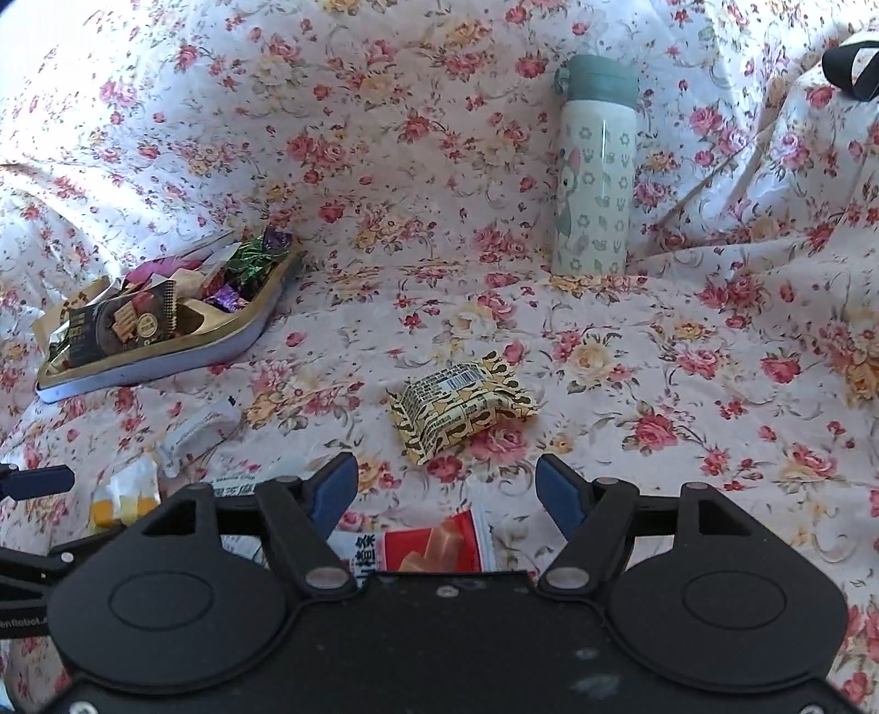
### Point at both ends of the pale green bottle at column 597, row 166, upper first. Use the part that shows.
column 599, row 55 and column 588, row 280

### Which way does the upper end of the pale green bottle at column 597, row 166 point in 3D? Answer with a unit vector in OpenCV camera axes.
(-0.01, -0.90, -0.45)

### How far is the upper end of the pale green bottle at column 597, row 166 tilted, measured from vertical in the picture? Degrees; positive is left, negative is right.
-3

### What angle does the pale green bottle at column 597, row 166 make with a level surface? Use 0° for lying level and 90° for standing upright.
74 deg

